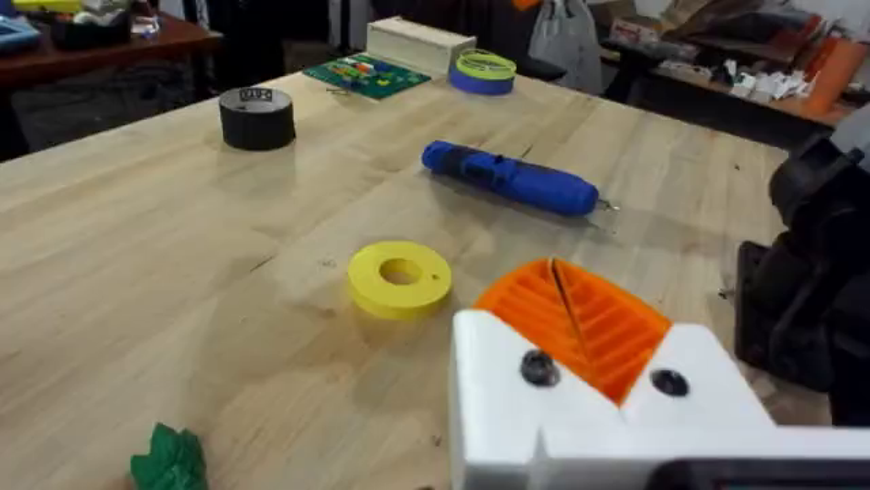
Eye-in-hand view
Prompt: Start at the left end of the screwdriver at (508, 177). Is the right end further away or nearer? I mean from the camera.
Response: nearer

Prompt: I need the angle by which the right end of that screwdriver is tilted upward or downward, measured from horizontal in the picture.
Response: 18 deg downward

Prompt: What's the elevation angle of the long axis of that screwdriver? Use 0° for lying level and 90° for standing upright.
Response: 0 deg

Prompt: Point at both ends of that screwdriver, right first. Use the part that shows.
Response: (595, 206) and (424, 149)

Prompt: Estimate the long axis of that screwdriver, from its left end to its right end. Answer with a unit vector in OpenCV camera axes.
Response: (0.89, 0.35, -0.30)

